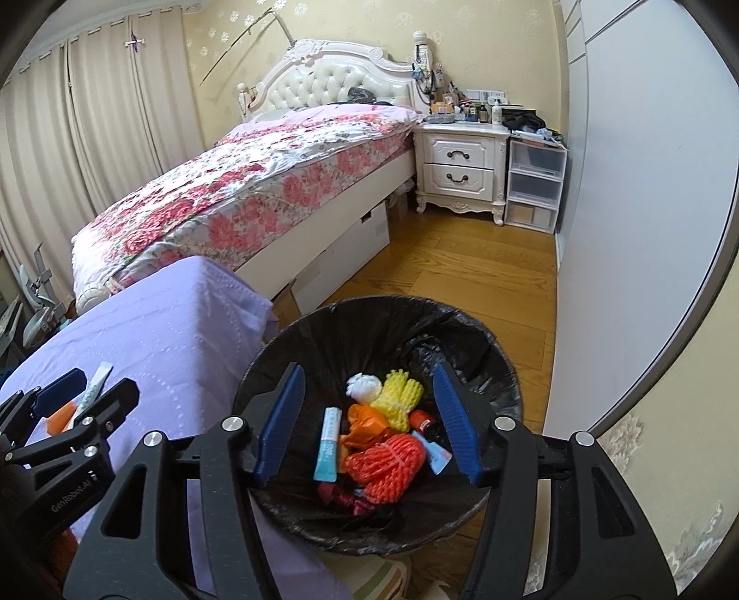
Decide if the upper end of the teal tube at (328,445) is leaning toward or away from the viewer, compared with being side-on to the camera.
away
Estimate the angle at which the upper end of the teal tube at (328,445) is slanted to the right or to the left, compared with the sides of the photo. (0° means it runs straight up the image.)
6° right
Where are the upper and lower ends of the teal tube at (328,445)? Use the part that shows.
(333,407) and (324,482)
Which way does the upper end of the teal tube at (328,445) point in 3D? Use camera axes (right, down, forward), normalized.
x=0.04, y=-0.67, z=0.74
